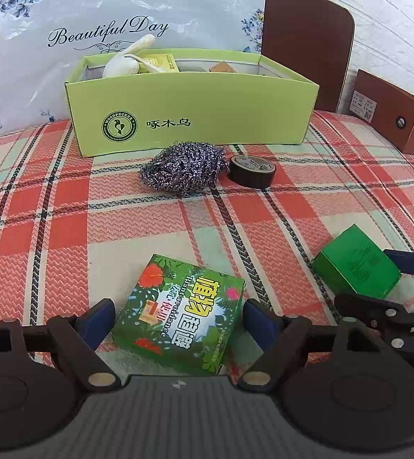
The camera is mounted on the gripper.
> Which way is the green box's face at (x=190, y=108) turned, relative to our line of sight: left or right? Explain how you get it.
Normal (right, down, forward): x=0.26, y=0.76, z=-0.60
Result: right
